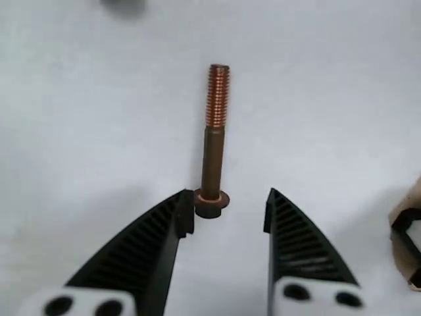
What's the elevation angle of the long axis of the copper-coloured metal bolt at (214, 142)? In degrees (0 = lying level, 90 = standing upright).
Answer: 4 deg.
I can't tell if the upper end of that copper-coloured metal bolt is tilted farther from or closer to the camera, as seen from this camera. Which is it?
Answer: Closer to the camera.
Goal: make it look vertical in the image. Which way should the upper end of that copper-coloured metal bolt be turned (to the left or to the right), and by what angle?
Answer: Turn it to the left by 4 deg.
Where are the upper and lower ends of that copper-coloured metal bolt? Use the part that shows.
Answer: (219, 64) and (209, 217)
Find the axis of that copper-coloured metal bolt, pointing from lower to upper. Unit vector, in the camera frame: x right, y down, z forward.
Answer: [0.06, -0.94, -0.34]
